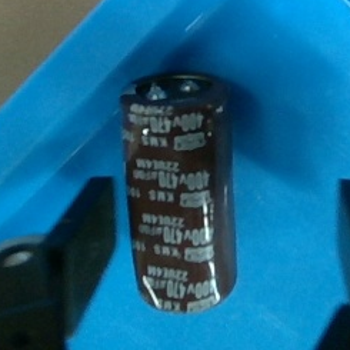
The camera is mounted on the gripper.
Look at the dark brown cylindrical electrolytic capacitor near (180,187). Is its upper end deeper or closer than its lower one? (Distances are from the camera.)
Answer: closer
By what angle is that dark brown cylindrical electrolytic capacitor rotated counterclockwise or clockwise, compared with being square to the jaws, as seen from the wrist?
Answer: counterclockwise by 2°
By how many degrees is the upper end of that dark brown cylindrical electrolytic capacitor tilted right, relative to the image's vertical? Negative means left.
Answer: -5
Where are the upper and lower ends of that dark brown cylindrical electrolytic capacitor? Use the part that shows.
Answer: (170,74) and (191,311)
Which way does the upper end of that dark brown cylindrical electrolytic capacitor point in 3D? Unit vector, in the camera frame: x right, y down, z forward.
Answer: (-0.10, -0.88, -0.46)
